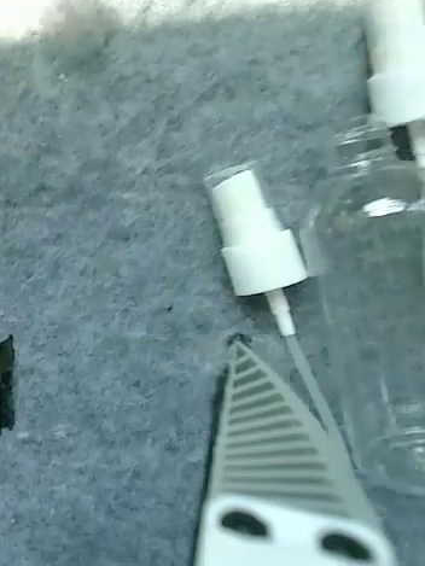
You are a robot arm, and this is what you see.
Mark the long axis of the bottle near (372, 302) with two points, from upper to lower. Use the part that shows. (351, 122) and (391, 491)
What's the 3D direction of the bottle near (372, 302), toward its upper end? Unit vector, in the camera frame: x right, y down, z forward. (-0.15, -0.96, -0.23)
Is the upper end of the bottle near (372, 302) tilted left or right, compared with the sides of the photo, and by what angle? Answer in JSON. {"direction": "left", "degrees": 6}
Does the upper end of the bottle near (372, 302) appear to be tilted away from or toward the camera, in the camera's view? toward
